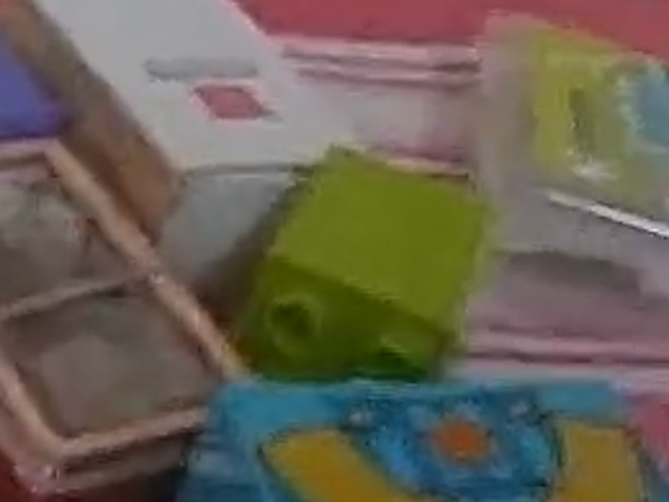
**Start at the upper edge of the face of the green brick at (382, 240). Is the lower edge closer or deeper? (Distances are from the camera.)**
Closer

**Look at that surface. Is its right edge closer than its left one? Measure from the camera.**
No

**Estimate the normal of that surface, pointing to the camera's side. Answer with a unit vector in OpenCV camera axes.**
(0.30, -0.79, -0.54)

